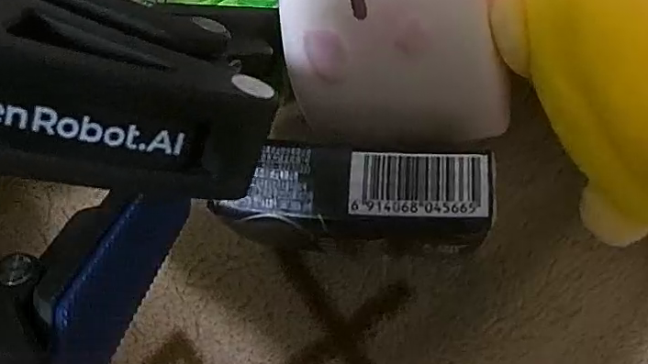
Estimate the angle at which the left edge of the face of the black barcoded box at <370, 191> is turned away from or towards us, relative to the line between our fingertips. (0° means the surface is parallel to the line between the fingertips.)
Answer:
0 degrees
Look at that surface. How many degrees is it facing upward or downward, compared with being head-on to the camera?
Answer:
up by 8 degrees
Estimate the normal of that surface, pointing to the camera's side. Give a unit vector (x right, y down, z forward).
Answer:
x=-0.18, y=-0.15, z=-0.97
